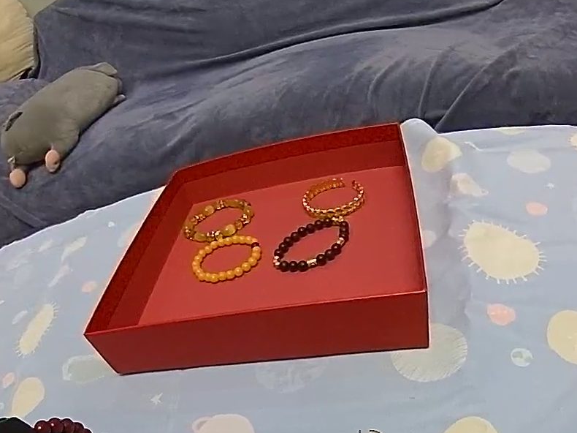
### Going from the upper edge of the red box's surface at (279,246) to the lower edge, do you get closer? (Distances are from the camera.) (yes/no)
yes

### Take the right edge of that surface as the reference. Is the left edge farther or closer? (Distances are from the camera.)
farther

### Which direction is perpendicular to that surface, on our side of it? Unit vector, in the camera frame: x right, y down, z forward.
x=-0.28, y=-0.80, z=-0.54

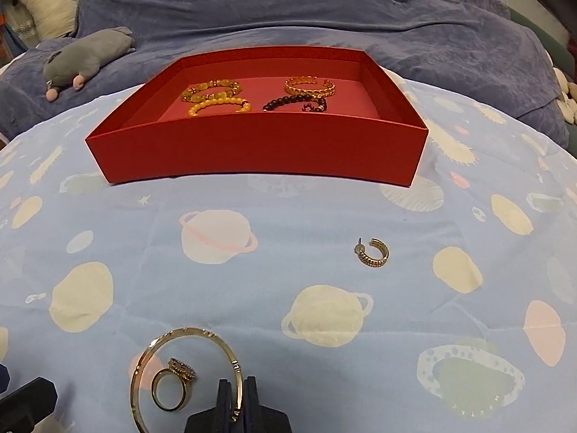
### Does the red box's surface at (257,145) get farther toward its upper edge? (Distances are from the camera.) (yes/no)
no

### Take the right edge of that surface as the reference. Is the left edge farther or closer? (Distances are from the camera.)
farther

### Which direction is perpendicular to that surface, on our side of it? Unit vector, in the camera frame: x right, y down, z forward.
x=-0.08, y=0.71, z=-0.70

